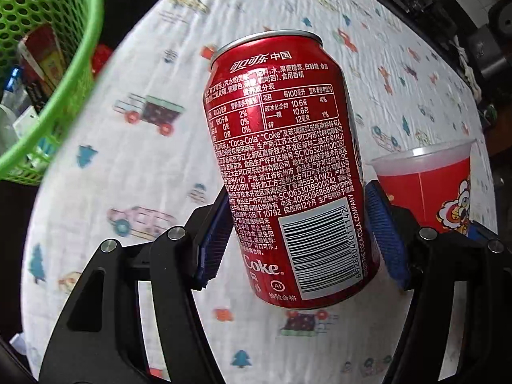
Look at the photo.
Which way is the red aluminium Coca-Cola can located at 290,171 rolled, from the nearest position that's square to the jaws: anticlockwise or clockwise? Anticlockwise
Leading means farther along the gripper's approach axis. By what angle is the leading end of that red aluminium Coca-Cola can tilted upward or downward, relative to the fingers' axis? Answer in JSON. {"direction": "up", "degrees": 70}
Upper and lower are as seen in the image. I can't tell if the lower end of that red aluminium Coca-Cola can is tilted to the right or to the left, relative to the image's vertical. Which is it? Right
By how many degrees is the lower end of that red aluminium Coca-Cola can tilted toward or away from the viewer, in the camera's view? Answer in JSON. {"direction": "away", "degrees": 10}
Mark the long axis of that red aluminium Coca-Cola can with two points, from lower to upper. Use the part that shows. 315,309 and 270,31
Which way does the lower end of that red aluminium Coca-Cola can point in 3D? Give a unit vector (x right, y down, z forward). (0.16, 0.97, 0.18)
